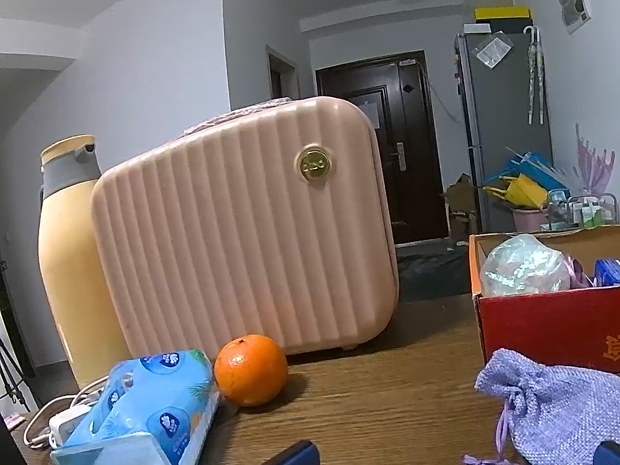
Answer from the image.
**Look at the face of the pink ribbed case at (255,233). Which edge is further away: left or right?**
The left edge

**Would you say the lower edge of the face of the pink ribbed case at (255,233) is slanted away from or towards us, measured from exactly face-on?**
Away from us

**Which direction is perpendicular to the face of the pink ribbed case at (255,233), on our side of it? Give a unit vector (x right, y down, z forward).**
x=-0.22, y=0.16, z=-0.96

